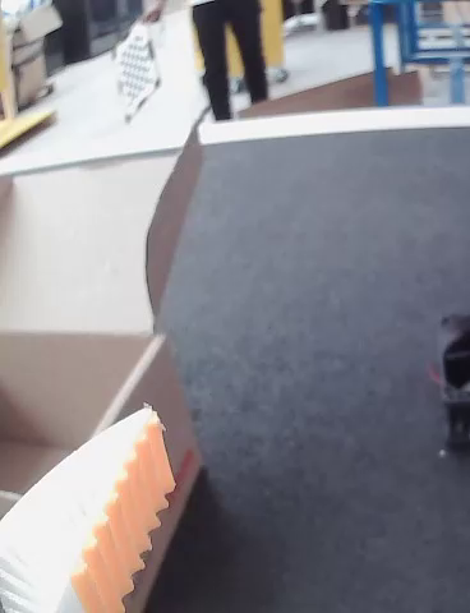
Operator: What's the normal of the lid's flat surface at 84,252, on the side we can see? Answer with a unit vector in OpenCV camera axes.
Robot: [-0.31, -0.51, -0.80]
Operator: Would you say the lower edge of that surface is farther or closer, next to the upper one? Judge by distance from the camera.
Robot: closer
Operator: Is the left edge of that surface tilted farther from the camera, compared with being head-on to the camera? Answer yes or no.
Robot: yes
